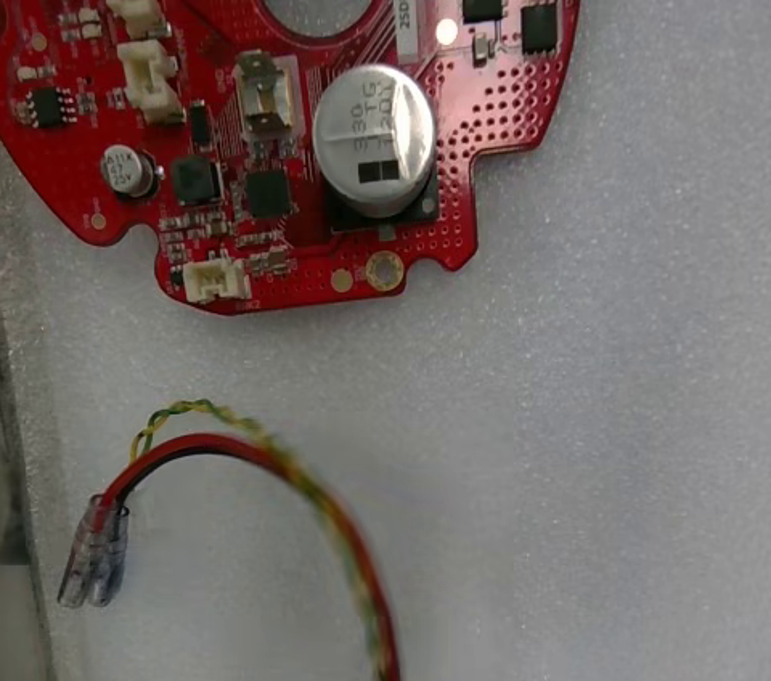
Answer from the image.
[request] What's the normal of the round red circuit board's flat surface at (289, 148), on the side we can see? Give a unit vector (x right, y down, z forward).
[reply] [-0.01, 0.03, -1.00]
